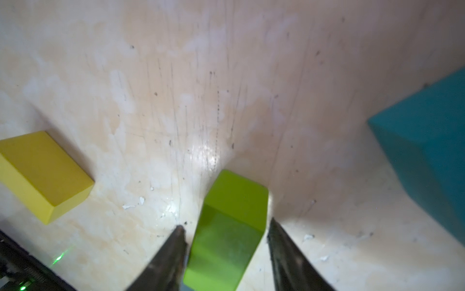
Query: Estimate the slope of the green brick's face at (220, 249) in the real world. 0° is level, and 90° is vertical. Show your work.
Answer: Normal (right, down, forward): [-0.23, 0.29, -0.93]
Up: [-0.24, 0.35, -0.90]
Result: 4 degrees
